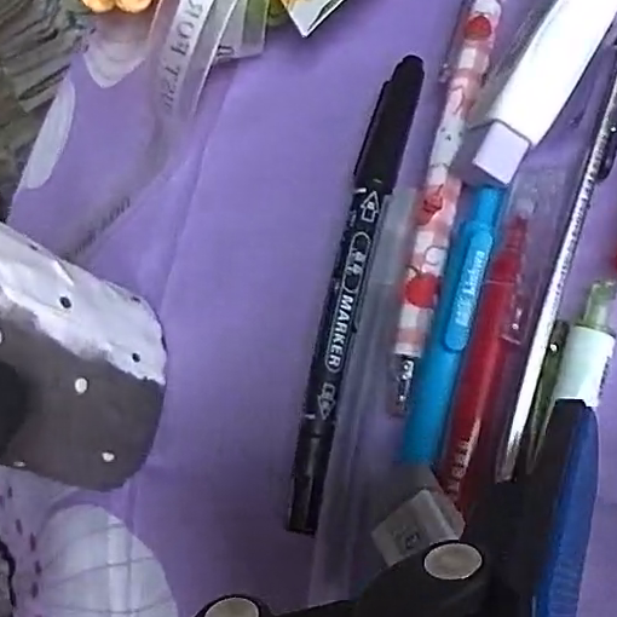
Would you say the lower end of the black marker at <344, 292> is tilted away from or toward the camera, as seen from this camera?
toward the camera
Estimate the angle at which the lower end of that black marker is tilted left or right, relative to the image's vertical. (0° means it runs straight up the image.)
left by 13 deg
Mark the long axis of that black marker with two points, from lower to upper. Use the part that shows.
<300, 533> and <411, 55>
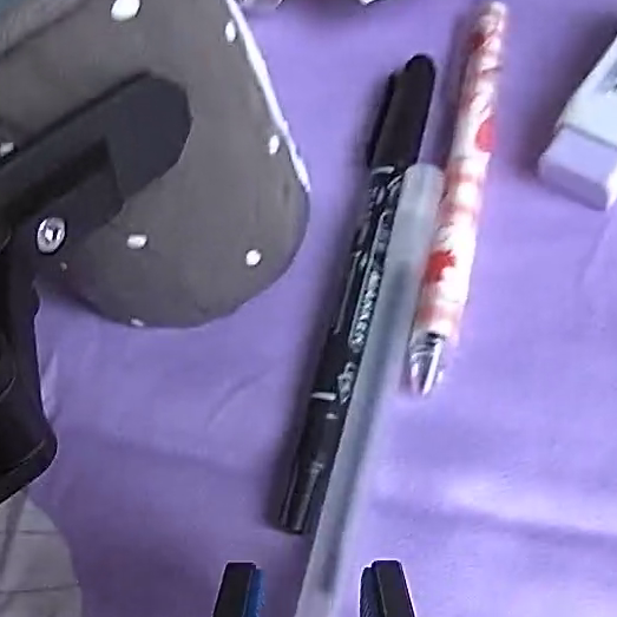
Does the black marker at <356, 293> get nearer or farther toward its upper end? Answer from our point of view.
farther
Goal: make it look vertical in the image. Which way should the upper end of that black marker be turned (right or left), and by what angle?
turn it left by 14 deg
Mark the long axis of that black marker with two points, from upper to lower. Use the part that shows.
<417, 54> and <294, 533>
